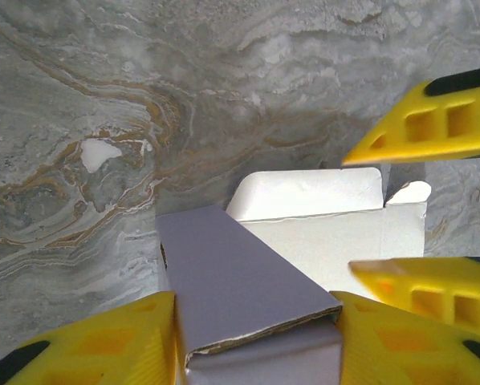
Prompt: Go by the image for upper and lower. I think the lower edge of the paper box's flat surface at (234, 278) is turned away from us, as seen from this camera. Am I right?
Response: no

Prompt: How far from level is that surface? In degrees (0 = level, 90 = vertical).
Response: 90 deg

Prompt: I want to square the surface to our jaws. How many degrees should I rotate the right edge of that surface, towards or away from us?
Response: turn it 4 deg away from us

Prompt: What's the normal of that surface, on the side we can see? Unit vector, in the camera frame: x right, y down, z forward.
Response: (-0.08, -0.98, -0.16)

